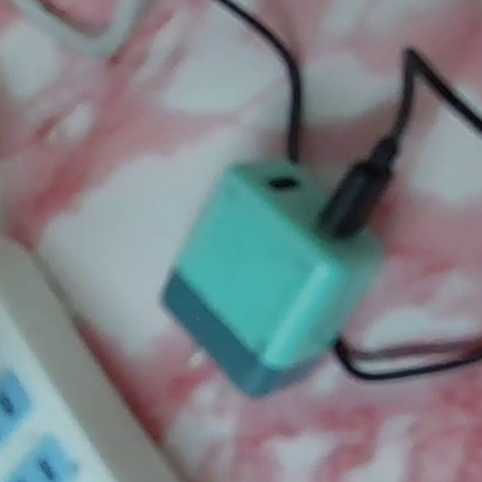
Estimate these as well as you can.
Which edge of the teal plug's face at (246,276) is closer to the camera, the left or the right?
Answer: the right edge
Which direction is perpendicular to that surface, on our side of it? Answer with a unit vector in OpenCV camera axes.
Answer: x=-0.60, y=0.04, z=-0.80
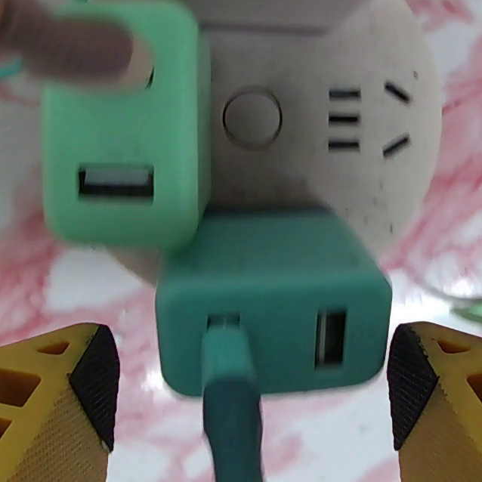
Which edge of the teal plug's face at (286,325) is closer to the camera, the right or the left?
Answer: the left edge
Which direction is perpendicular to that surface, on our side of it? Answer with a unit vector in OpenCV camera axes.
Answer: x=0.08, y=0.27, z=-0.96
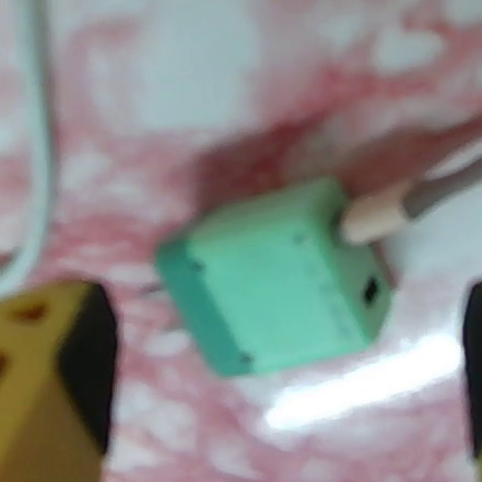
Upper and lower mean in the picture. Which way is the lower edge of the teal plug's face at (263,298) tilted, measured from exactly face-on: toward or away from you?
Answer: away from me
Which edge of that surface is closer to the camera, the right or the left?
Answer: the right edge
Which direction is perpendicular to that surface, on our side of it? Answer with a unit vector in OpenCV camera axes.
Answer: x=-0.37, y=0.38, z=-0.85
